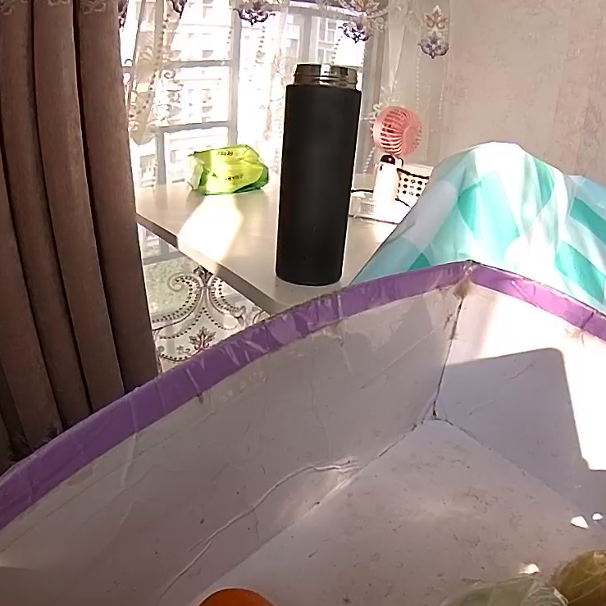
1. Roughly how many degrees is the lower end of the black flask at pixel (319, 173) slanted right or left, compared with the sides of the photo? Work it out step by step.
Ends: lower (306, 285); upper (332, 64)
Result: Left by 7°.
